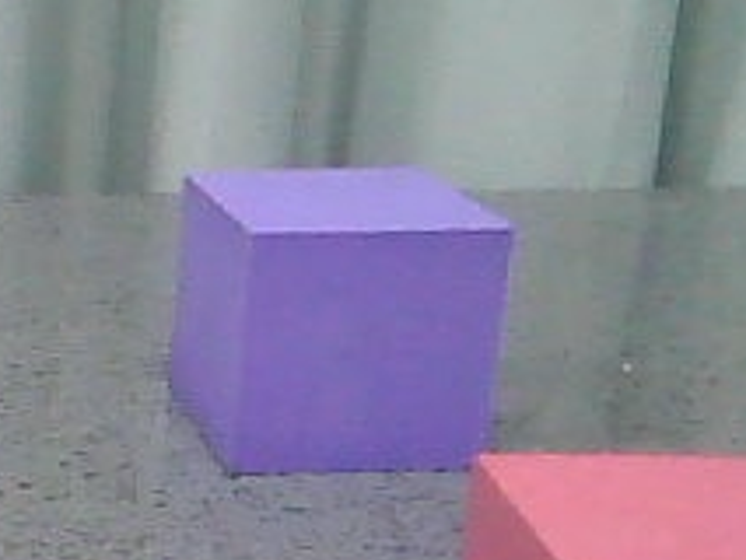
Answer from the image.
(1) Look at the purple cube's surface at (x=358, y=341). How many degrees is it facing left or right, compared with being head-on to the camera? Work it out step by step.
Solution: Normal (right, down, forward): (0.33, 0.31, -0.89)
Result: Right by 20 degrees
